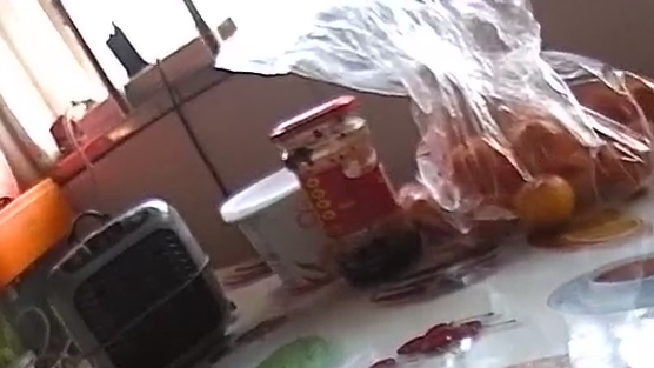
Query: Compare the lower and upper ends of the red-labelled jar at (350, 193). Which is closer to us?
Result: The upper end
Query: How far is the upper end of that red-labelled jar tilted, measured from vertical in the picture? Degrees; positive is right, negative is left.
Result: -25
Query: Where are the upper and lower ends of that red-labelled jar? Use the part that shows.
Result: (311, 109) and (389, 278)
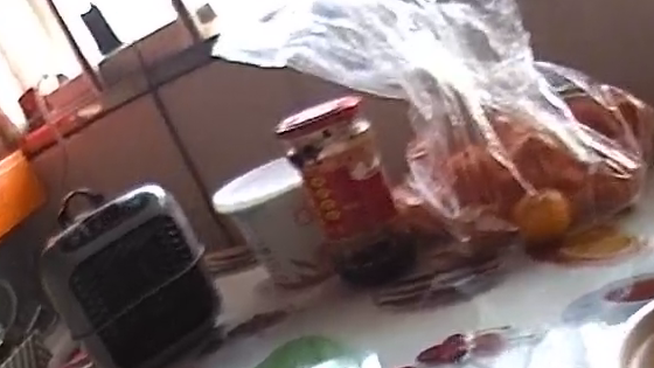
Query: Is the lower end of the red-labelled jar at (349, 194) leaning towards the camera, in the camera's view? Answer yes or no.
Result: No
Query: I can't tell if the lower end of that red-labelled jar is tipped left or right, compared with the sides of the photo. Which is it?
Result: Right
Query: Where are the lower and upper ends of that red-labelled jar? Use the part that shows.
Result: (386, 282) and (311, 107)
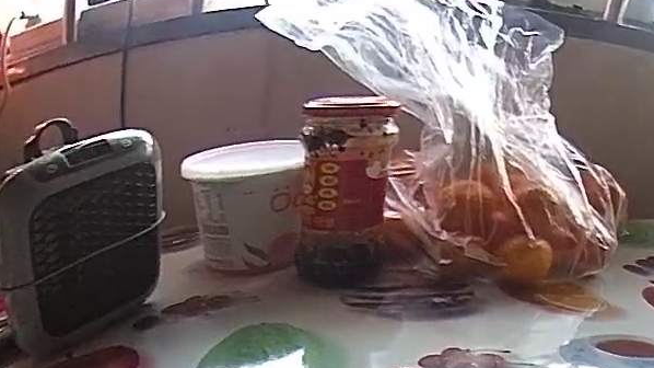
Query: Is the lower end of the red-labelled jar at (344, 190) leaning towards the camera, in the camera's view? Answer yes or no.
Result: No
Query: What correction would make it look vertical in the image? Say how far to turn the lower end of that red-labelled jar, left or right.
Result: Turn it right by 6 degrees
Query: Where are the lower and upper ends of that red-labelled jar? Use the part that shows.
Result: (337, 285) and (356, 96)
